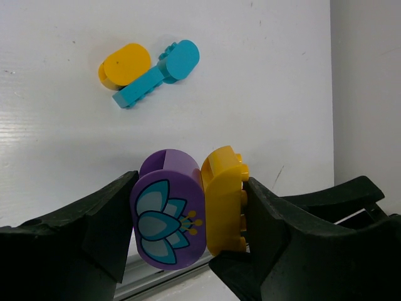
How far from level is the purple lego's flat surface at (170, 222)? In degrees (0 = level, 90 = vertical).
35 degrees
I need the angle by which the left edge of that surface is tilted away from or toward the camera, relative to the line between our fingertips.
toward by 5 degrees
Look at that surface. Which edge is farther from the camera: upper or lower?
lower
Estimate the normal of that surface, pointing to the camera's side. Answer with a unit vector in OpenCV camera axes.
[0.07, 0.30, -0.95]
